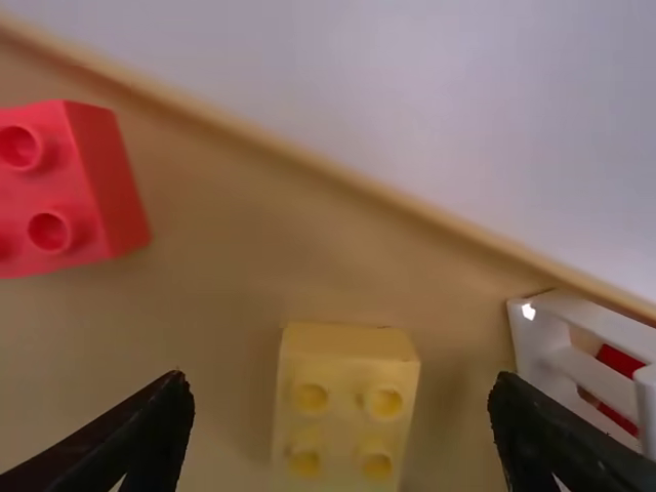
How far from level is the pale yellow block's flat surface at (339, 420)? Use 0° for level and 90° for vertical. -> 4°
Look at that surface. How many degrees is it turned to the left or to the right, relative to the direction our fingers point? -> 0°
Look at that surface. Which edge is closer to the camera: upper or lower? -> The upper edge
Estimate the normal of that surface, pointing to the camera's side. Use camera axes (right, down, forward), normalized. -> (-0.02, 0.16, -0.99)
